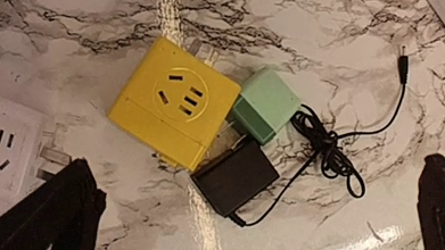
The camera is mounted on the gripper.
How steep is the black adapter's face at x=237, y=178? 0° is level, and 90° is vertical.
0 deg

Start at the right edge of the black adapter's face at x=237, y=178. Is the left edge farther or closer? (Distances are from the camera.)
closer

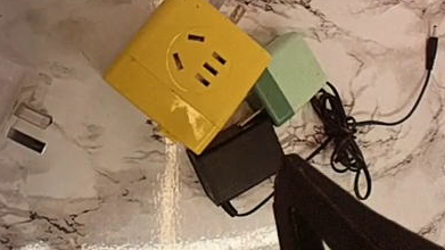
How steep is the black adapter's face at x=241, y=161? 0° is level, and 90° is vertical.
1 deg

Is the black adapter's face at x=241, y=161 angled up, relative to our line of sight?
no

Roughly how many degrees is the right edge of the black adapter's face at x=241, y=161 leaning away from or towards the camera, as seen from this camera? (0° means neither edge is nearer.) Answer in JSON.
{"direction": "away", "degrees": 22}

